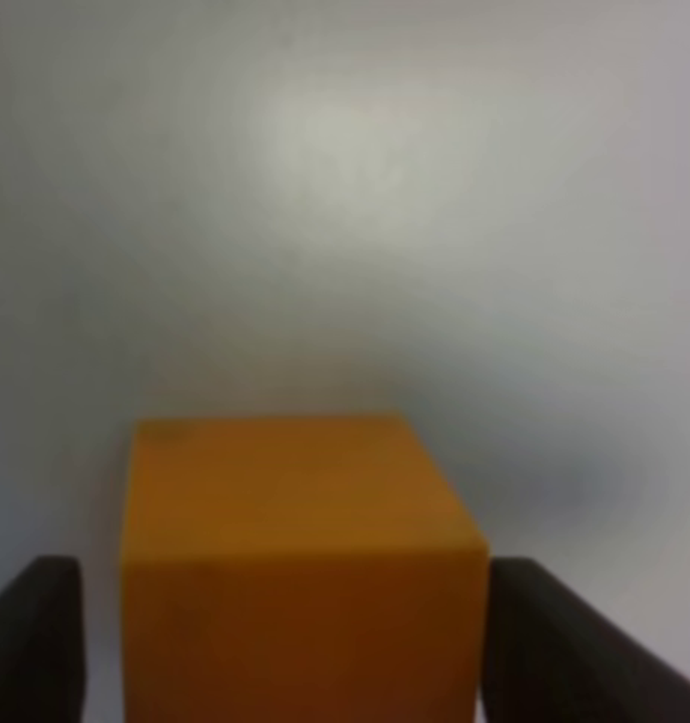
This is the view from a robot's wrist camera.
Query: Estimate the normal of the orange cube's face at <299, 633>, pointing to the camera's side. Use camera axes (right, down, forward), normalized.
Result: x=0.24, y=0.21, z=-0.95
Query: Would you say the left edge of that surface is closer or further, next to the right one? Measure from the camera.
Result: closer
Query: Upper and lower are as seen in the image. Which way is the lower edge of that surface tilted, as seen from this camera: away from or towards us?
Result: away
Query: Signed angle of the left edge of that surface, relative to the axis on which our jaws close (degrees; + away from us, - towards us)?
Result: -8
